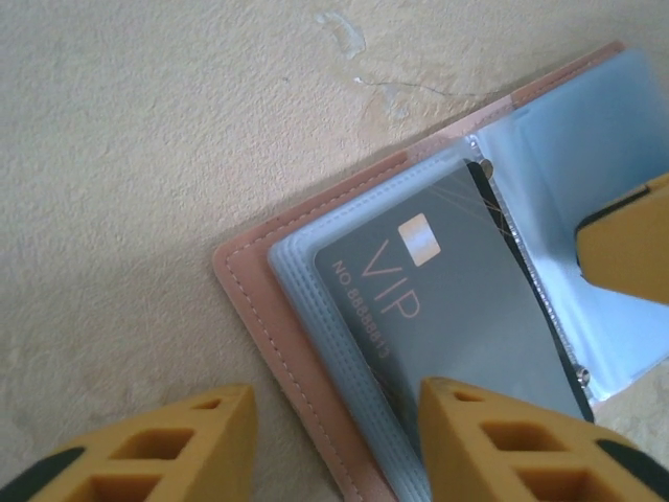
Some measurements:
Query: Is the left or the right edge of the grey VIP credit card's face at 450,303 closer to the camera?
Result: left
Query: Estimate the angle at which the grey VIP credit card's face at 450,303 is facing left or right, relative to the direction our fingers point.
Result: 21 degrees right
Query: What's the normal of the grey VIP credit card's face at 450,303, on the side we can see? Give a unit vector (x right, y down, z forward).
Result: (0.32, -0.07, -0.95)
